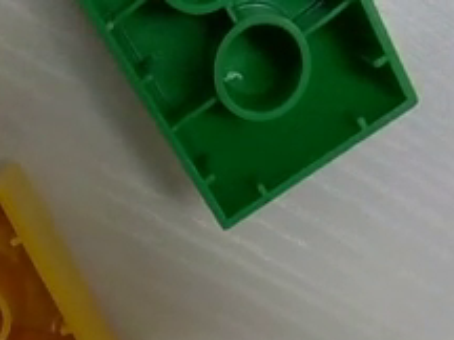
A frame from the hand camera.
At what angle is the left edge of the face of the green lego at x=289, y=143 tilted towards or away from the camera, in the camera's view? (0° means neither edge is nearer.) 4° towards the camera
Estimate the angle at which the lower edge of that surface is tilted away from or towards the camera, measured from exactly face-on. 2° away from the camera
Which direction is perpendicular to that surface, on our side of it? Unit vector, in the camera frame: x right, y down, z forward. [0.00, 0.06, -1.00]
